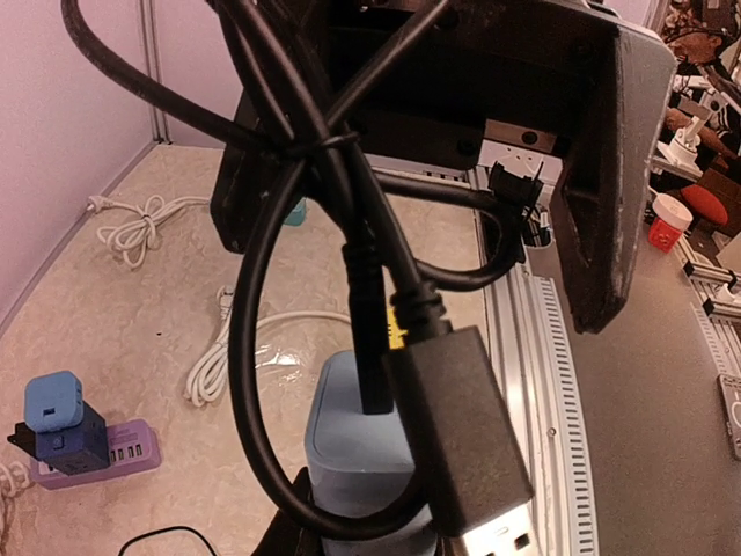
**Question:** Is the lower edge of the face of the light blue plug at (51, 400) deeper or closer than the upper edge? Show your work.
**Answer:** Normal (right, down, forward): x=0.12, y=-0.65, z=-0.75
Result: Closer

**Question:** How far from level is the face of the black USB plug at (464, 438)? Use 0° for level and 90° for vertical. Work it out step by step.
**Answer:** Normal (right, down, forward): x=0.28, y=-0.45, z=-0.85
Up: x=0.11, y=-0.69, z=-0.72
Result: 18 degrees

